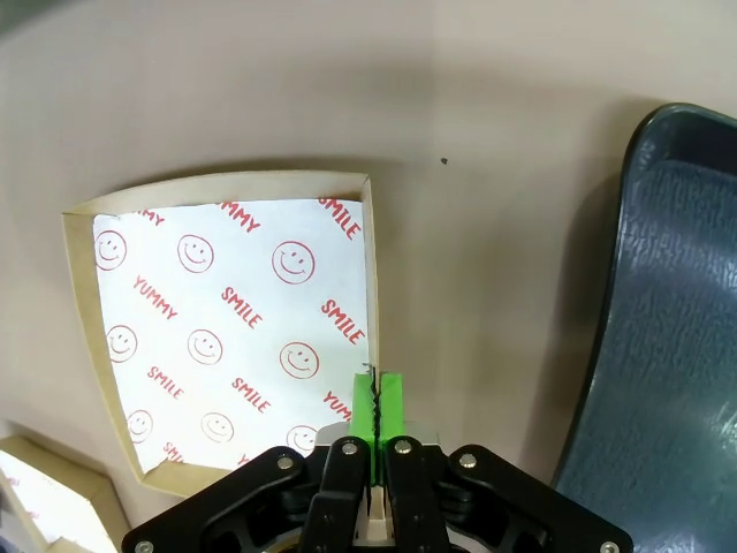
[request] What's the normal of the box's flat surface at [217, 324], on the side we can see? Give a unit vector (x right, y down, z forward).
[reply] x=-0.10, y=0.26, z=-0.96
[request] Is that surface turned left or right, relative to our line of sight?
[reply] Left.
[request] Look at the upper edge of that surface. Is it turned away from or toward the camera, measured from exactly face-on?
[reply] Toward.
